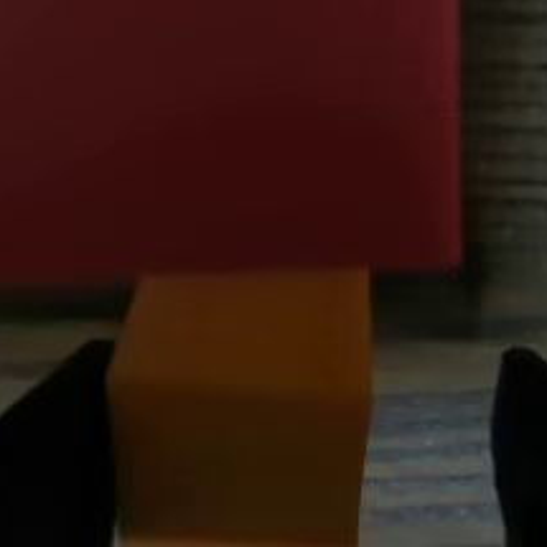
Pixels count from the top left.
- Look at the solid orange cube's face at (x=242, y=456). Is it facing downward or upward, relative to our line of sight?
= down
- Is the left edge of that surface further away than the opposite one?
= yep
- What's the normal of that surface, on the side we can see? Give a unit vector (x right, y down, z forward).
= (-0.08, 0.50, -0.86)
